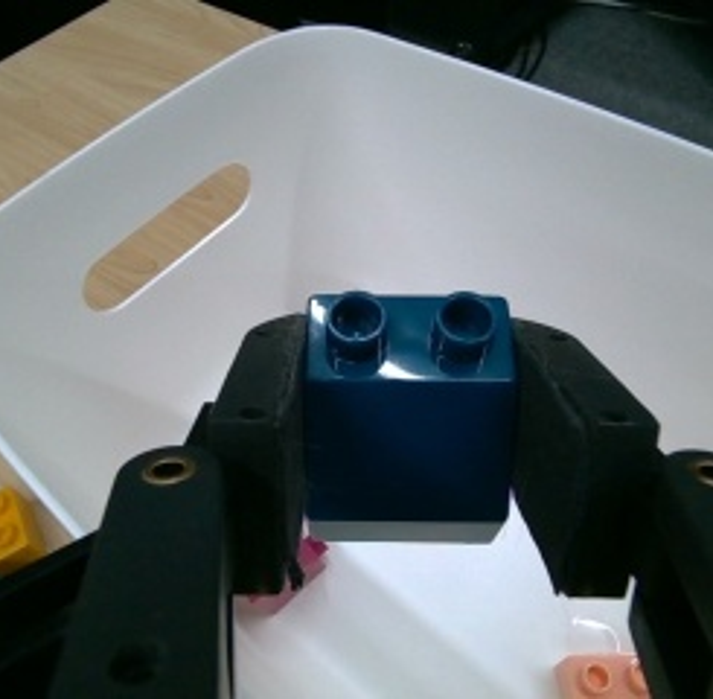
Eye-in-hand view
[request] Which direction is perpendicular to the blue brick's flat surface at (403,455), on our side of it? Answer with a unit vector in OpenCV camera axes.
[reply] [-0.05, 0.32, -0.95]
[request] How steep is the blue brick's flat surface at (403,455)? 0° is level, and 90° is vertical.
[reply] 54 degrees
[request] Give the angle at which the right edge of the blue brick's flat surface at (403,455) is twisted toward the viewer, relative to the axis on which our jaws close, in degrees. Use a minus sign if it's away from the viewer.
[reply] 4
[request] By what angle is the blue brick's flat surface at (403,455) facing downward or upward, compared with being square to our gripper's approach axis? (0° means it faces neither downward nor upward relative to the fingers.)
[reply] down by 1 degree
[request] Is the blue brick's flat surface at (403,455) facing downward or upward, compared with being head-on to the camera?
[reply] down
